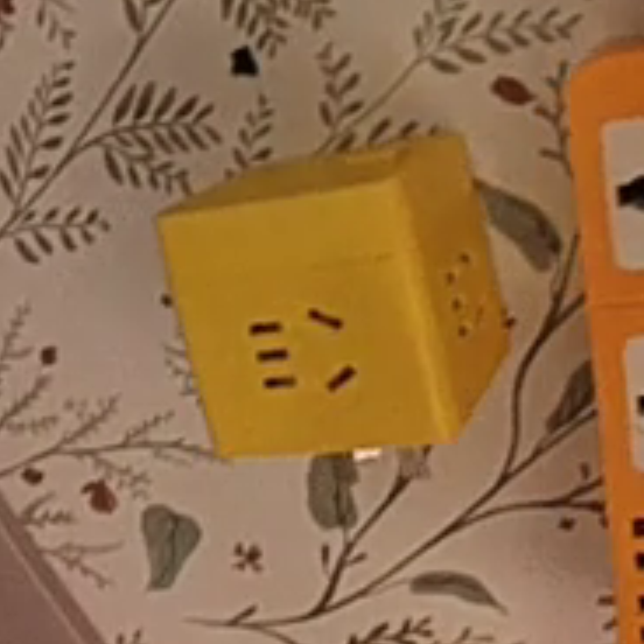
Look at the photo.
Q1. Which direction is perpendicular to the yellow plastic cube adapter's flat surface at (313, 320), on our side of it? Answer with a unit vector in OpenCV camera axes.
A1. (-0.34, 0.32, -0.88)

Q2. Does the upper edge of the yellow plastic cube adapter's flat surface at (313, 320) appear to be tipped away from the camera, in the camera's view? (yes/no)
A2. no

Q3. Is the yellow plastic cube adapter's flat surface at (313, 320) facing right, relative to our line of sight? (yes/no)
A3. no

